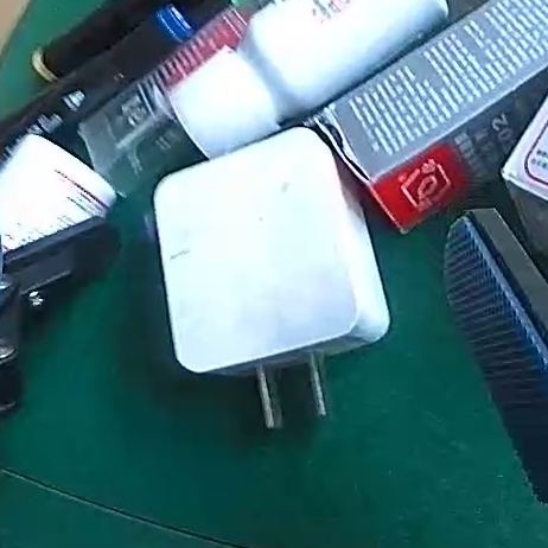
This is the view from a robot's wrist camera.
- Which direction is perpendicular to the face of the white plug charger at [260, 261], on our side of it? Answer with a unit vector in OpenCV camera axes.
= x=-0.41, y=-0.21, z=-0.89
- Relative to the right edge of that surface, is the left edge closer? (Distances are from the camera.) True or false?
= False.
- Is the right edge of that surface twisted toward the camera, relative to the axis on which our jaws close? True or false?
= True.
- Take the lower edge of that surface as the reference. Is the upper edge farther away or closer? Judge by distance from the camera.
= Farther away.
